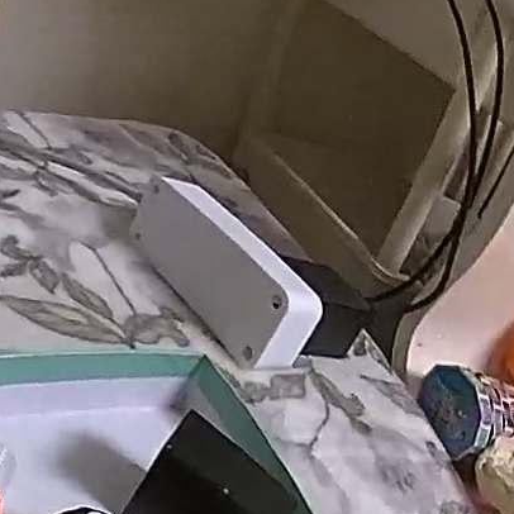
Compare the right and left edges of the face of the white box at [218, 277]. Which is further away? left
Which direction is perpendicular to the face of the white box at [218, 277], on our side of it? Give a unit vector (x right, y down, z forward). x=-0.64, y=-0.09, z=-0.76
